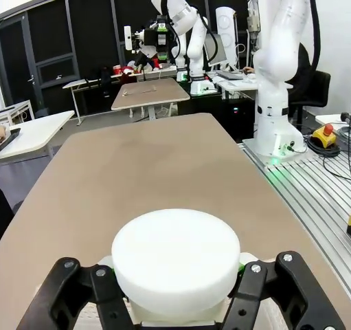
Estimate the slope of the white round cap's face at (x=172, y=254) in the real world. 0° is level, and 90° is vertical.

3 degrees

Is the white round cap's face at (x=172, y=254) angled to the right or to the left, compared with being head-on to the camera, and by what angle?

5 degrees to the left

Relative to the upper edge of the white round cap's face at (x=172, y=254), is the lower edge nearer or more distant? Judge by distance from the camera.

nearer

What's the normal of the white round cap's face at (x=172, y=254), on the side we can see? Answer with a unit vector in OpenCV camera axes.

x=-0.06, y=-0.88, z=-0.47

